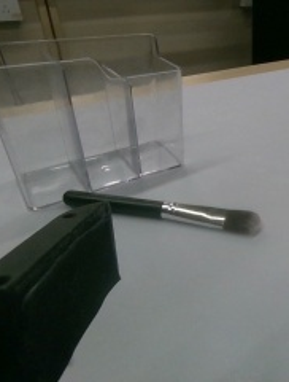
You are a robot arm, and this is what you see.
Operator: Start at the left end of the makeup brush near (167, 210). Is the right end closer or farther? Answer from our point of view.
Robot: Closer
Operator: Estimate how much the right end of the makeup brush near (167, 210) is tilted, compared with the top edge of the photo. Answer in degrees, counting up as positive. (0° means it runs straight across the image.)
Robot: -9
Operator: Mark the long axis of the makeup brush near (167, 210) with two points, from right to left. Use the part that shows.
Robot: (260, 225) and (64, 194)
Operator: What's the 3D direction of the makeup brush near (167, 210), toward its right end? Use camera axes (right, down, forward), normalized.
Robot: x=0.93, y=0.15, z=-0.32
